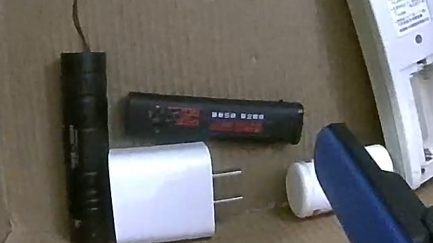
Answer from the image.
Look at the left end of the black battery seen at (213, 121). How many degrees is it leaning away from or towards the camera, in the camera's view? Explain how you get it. Ends: left (123, 115); right (303, 123)
Axis, right to left (right, down, forward): (-0.98, -0.05, -0.19)
Result: 11 degrees towards the camera.
